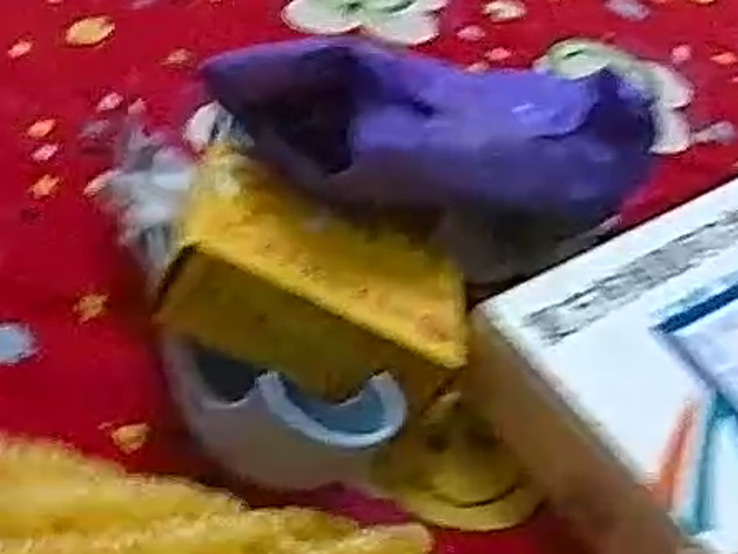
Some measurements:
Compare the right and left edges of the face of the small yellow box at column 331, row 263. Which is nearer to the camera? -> Left
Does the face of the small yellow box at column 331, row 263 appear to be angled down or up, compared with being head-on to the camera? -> Up
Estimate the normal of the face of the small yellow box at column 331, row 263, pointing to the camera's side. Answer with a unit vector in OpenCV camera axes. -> [0.50, -0.63, -0.59]
